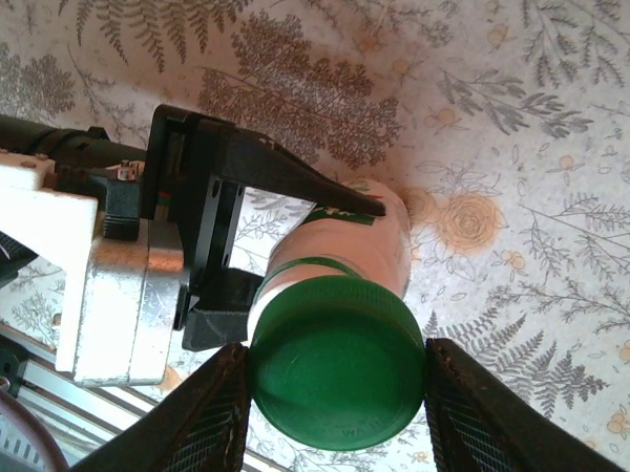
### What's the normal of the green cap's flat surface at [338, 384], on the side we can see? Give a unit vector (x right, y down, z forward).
x=-0.07, y=0.24, z=-0.97

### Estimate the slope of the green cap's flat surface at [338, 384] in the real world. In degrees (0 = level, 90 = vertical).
7°

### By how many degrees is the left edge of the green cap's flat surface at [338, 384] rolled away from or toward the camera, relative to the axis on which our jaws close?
away from the camera by 1°

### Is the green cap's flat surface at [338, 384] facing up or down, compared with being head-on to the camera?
down

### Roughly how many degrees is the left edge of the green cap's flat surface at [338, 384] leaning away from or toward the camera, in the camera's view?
away from the camera by 1°

